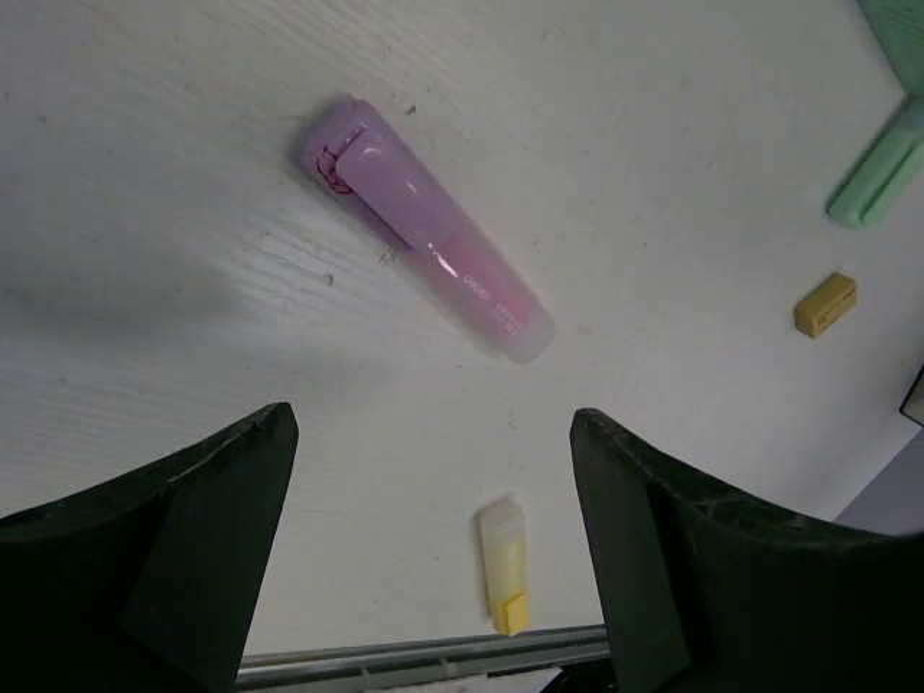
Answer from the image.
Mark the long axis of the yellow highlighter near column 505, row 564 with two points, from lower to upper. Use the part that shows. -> column 513, row 634 and column 498, row 499
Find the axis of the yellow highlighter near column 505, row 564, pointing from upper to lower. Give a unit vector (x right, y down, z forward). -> x=0.11, y=0.82, z=0.55
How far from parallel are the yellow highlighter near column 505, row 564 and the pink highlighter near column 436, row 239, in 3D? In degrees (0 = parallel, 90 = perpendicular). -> 34°
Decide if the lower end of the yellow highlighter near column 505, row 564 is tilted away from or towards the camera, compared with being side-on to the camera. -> away
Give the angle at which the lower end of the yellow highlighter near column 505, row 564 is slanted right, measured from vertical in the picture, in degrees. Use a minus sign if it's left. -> 6
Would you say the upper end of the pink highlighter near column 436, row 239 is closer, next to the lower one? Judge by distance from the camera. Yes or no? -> yes
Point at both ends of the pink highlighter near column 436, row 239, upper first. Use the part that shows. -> column 322, row 118 and column 541, row 351
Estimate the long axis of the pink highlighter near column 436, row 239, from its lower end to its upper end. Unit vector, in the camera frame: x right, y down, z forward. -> x=-0.50, y=-0.43, z=-0.75
